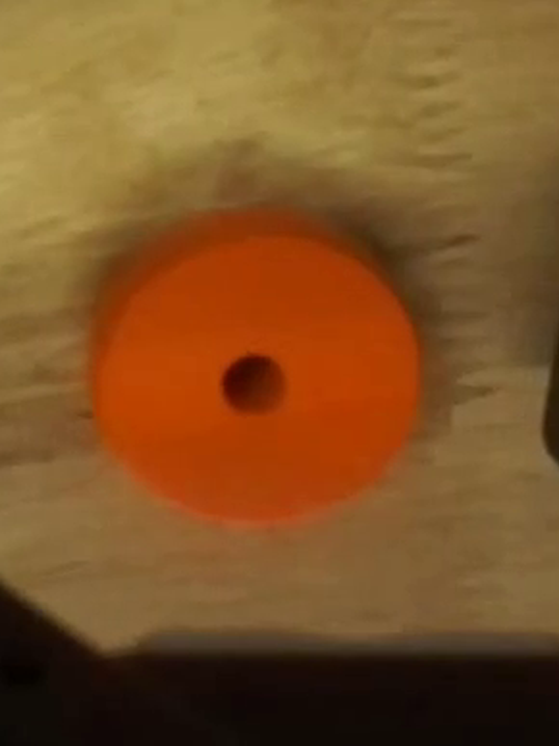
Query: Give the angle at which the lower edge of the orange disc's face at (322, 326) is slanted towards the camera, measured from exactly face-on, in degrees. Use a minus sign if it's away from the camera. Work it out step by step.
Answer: Normal (right, down, forward): (0.18, 0.43, -0.88)
Result: -24
